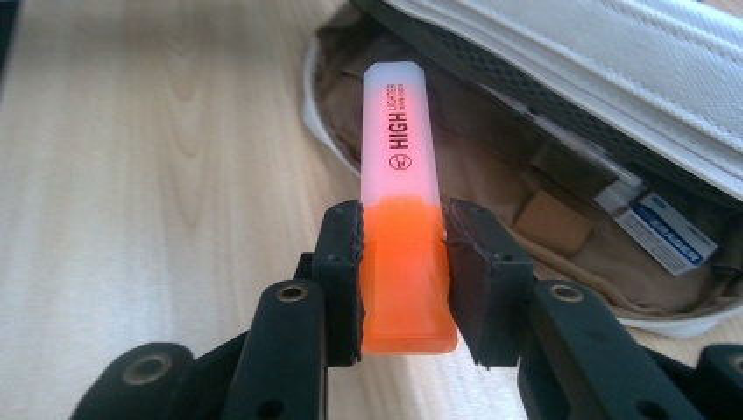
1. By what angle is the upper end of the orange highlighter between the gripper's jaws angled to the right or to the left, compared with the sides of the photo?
2° to the left
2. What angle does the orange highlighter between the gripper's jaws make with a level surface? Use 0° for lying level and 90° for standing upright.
6°
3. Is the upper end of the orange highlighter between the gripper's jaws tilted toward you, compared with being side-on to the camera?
nope
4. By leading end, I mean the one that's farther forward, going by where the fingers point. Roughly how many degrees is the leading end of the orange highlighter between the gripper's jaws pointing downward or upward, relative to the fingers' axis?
38° upward
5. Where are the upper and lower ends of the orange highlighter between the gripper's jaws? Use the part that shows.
(395, 62) and (406, 353)
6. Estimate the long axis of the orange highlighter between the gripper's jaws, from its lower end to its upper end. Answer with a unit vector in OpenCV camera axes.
[0.01, -0.83, 0.56]
